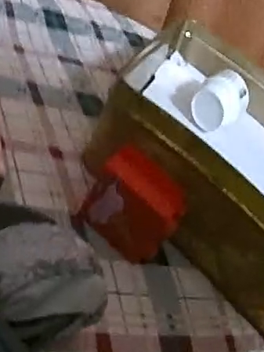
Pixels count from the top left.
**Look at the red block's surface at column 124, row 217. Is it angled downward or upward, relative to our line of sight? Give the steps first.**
Normal (right, down, forward): (-0.33, 0.38, -0.86)
Result: Down.

